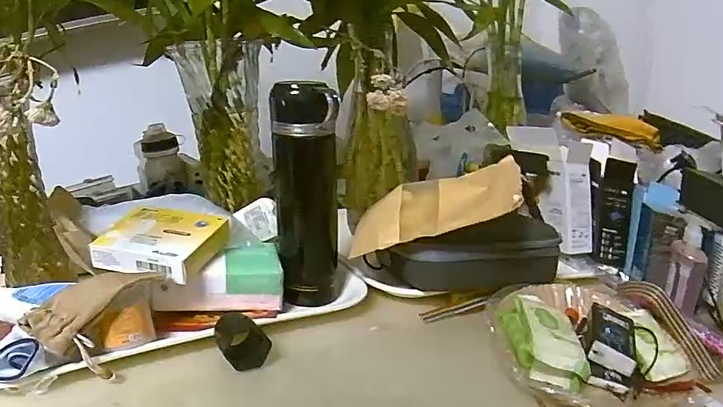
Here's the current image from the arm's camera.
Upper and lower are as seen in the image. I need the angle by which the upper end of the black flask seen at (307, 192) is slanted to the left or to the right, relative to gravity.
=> right by 3 degrees
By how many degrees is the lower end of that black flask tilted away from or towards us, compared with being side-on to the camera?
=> away by 15 degrees
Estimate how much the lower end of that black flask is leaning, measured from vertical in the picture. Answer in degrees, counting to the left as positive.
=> 0
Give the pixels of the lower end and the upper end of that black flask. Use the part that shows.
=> (306, 305) and (305, 81)
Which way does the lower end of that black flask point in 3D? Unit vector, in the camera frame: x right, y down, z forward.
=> x=-0.07, y=0.96, z=0.26
